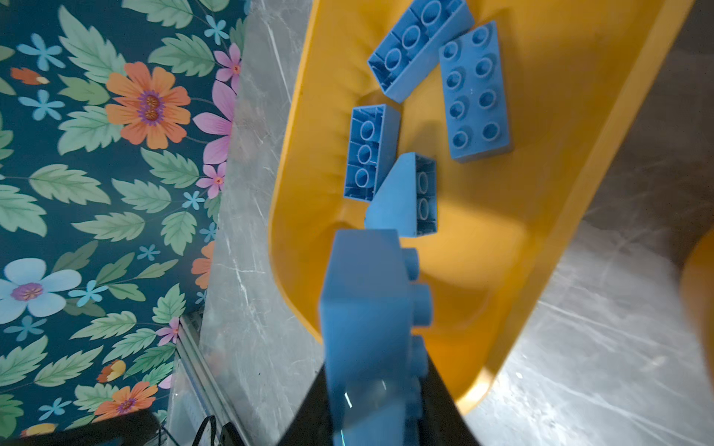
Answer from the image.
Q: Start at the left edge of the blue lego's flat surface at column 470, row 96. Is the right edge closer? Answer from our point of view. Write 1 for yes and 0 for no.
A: 1
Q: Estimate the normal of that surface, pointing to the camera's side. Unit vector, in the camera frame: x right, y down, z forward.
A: (-0.65, 0.03, -0.76)
